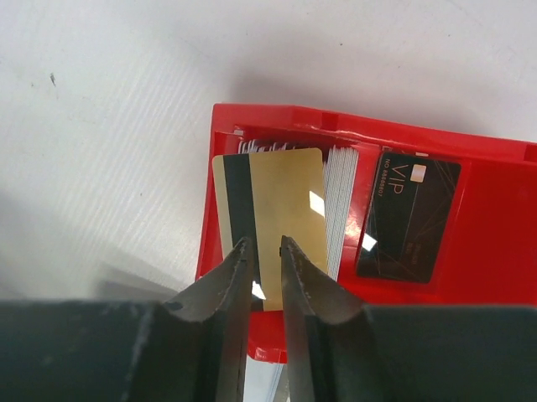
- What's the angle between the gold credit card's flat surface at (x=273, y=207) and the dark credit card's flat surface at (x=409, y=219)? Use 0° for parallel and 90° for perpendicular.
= 3 degrees.
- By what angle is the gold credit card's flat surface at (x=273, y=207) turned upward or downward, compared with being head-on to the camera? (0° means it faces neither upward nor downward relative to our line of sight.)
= Downward by 9 degrees.
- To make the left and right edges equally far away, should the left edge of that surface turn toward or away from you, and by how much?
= Turn it away from me by 1 degree.
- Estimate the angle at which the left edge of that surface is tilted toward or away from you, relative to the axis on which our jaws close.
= 0 degrees.
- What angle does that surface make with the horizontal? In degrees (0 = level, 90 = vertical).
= 2 degrees.
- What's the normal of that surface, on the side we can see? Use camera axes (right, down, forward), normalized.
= [0.00, 0.15, -0.99]
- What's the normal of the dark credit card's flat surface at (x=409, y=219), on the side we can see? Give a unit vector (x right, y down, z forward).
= [0.00, 0.19, -0.98]
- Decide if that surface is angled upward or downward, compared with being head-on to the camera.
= Downward.
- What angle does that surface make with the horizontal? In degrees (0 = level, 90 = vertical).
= 1 degree.
